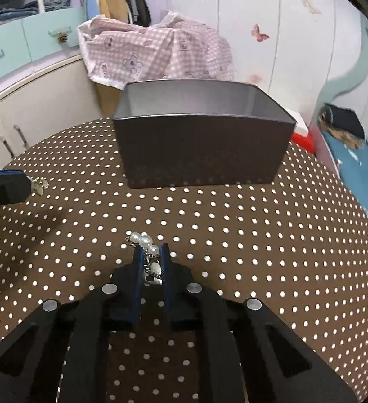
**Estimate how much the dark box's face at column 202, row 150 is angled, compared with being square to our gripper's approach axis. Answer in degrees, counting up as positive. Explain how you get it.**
Normal (right, down, forward): (0.10, 0.78, -0.62)
Fingers: (-0.17, -0.23, 0.96)
Result: -38

